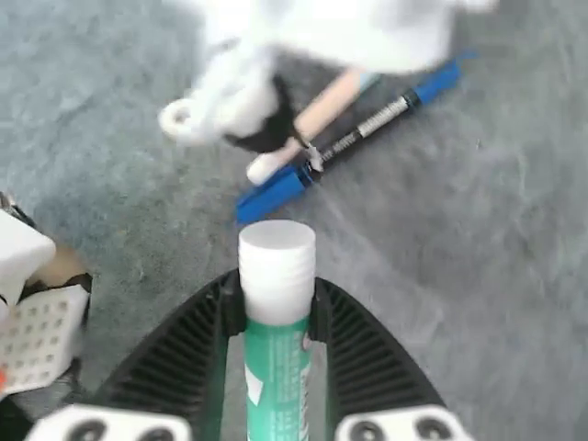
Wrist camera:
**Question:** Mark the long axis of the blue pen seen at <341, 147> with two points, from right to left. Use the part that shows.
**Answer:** <460, 67> and <235, 218>

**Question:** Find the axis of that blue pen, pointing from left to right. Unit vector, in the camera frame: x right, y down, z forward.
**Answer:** x=0.83, y=-0.55, z=-0.13

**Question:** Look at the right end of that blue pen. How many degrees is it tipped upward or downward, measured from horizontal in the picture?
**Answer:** up by 34 degrees

